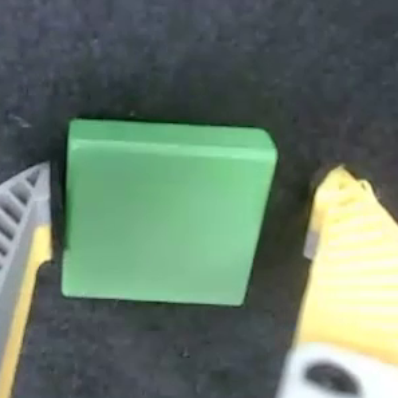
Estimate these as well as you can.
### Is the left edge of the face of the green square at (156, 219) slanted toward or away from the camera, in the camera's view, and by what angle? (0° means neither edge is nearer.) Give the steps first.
Normal (right, down, forward): [0.12, 0.58, -0.81]
Result: 5° toward the camera

